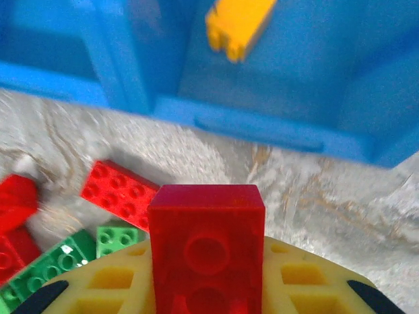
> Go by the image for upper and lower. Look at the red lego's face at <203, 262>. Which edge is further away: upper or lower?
lower
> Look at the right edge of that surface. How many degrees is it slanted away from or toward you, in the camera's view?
toward by 4°
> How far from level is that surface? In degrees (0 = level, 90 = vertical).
6°
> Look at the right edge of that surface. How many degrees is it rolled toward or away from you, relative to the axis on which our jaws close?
toward by 3°
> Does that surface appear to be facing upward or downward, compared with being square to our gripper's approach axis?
up
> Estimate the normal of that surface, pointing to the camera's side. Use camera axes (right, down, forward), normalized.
[-0.03, 0.15, -0.99]
